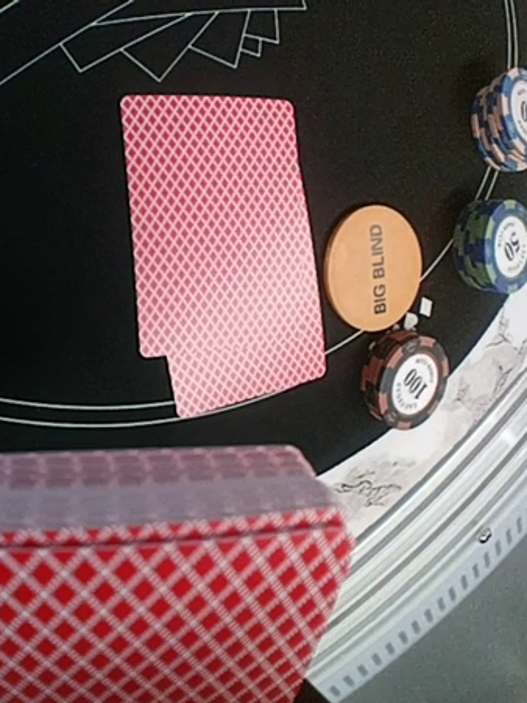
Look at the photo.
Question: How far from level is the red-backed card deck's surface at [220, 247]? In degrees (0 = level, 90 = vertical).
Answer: 1 degree

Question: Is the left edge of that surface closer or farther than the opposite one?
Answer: closer

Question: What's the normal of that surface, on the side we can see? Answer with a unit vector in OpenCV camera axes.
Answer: [0.44, 0.25, -0.86]

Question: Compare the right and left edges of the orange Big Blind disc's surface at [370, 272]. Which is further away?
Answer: the right edge

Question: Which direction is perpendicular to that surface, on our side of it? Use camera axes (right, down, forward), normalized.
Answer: [0.42, 0.24, -0.87]

